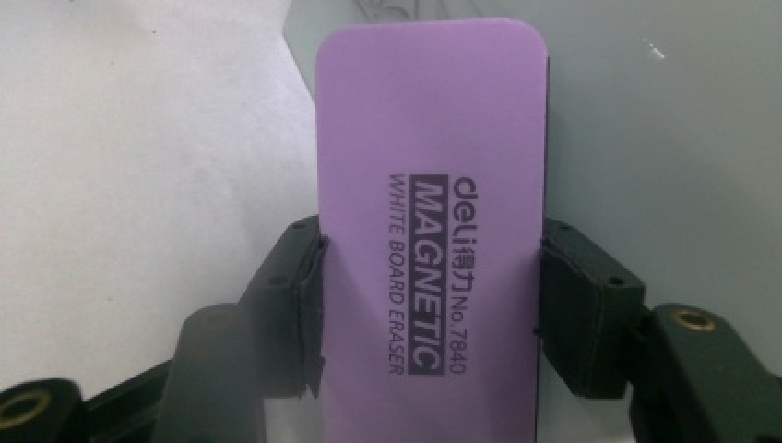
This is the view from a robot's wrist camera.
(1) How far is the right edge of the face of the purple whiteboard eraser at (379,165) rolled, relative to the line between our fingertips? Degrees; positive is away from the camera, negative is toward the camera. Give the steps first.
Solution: Normal (right, down, forward): (-0.08, 0.10, -0.99)
Line between the fingertips: (1.00, 0.01, 0.01)
Result: -5
